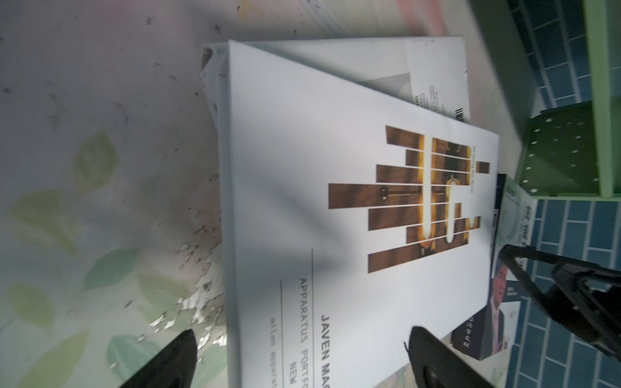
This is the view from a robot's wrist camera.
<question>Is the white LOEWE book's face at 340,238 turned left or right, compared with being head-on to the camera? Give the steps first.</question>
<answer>Normal (right, down, forward): (0.58, -0.04, -0.81)
Result: right</answer>
